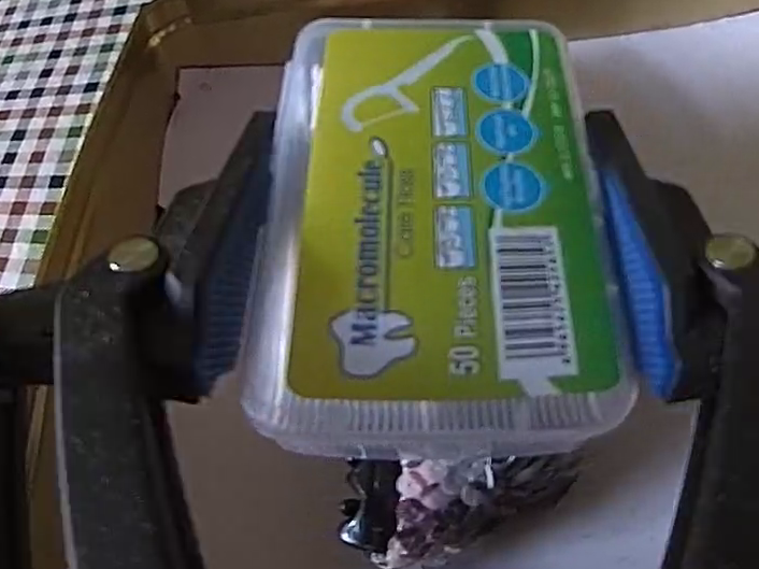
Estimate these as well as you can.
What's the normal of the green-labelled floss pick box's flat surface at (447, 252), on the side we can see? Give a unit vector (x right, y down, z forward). x=-0.08, y=-0.38, z=-0.92
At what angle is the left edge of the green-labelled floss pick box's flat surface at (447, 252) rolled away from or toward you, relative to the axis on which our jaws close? 2° away
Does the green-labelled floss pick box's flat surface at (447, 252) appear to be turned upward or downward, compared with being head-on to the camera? Up
